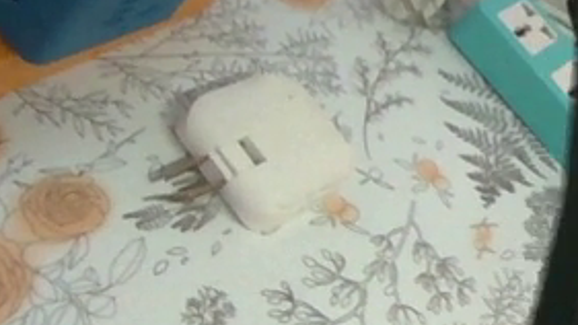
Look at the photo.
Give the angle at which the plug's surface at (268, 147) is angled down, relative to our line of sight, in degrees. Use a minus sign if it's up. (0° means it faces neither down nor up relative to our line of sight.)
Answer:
-33
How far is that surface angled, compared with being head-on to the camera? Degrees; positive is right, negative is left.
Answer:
27
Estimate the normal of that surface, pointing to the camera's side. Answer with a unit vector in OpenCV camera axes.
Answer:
[0.40, -0.50, -0.77]
